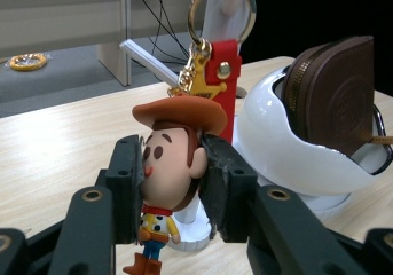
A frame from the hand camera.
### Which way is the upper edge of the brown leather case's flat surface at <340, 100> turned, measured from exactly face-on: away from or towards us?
Towards us

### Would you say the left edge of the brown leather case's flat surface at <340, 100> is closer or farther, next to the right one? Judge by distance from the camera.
Closer

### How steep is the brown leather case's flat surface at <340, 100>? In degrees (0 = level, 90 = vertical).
67°

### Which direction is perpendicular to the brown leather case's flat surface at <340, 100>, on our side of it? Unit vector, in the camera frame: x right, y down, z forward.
x=0.50, y=0.25, z=-0.83

